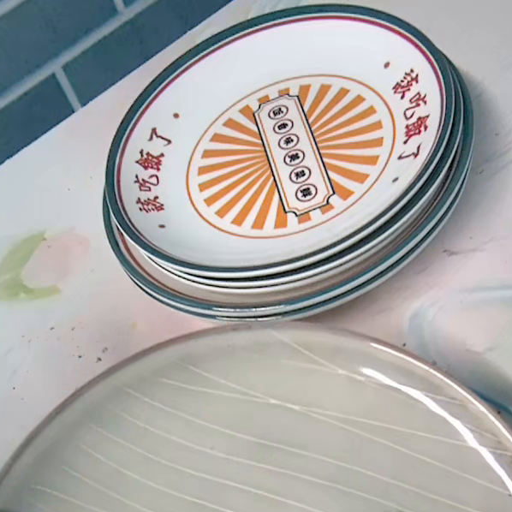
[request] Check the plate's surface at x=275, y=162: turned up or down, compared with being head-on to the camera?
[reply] Up.
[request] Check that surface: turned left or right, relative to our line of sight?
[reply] Left.
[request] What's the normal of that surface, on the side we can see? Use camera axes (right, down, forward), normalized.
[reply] [-0.27, -0.70, -0.66]
